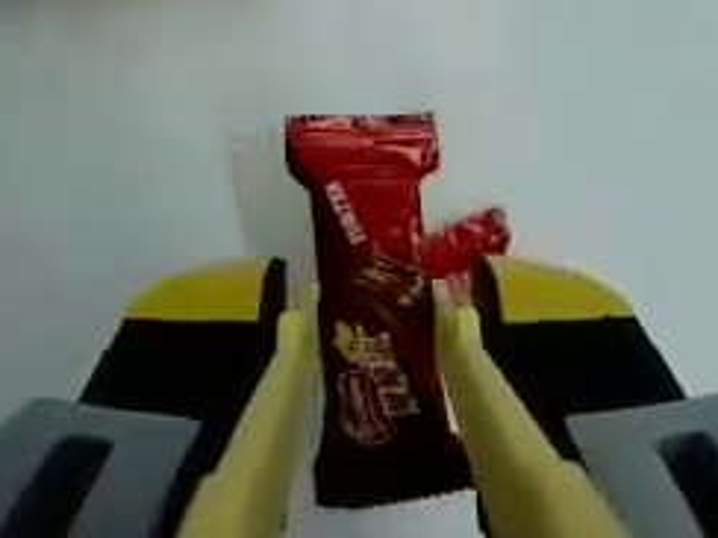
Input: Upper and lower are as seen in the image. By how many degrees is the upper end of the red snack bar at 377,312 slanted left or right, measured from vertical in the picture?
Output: Left by 4 deg
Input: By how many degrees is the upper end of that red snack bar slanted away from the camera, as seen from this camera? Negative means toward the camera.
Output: 3
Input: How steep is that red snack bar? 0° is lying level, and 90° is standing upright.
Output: 1 deg
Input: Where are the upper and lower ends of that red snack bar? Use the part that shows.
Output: 364,114 and 392,505
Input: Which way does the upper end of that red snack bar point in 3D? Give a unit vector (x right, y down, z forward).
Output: x=-0.06, y=-0.99, z=0.11
